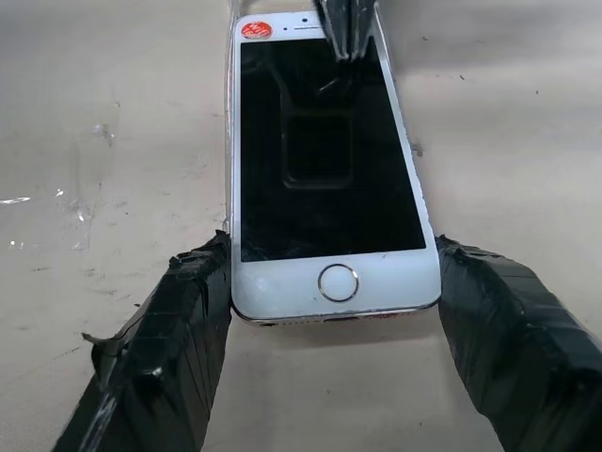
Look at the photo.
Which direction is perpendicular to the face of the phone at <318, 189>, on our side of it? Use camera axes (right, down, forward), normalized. [-0.03, -0.42, -0.91]
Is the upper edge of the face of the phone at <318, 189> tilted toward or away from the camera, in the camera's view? away
